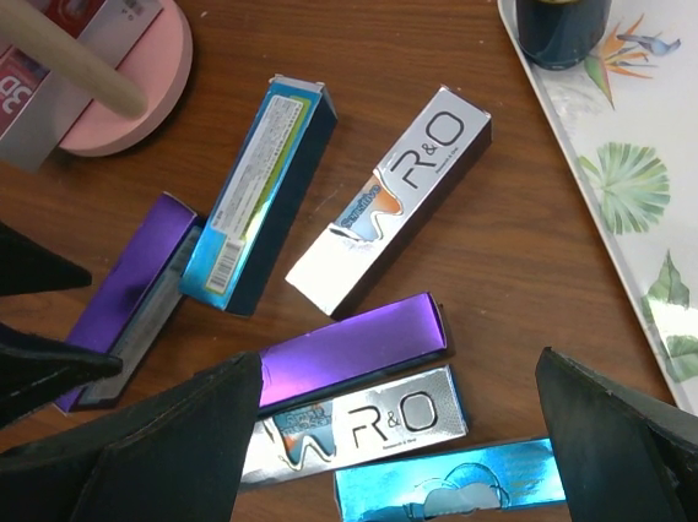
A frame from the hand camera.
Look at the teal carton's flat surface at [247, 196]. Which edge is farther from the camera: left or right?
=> left
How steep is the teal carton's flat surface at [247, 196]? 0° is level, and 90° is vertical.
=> 1°
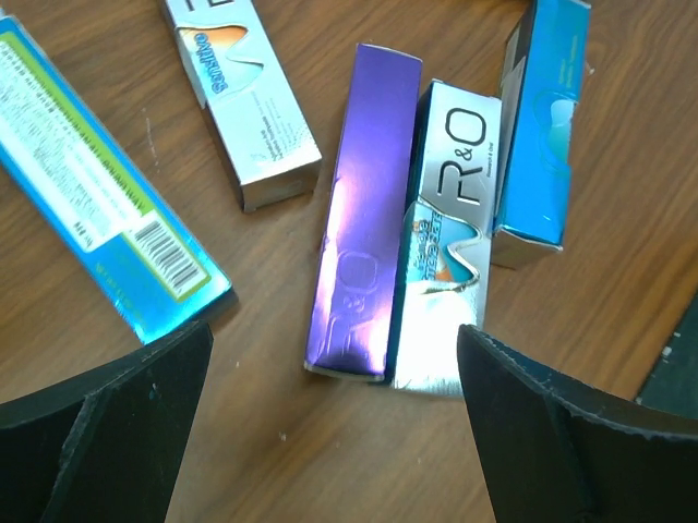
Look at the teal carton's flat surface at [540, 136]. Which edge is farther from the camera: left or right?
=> right
